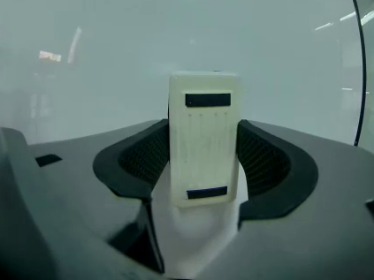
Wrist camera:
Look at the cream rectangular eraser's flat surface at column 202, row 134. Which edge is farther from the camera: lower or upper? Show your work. Normal (right, down, forward): x=-0.01, y=0.38, z=-0.92
Result: The lower edge
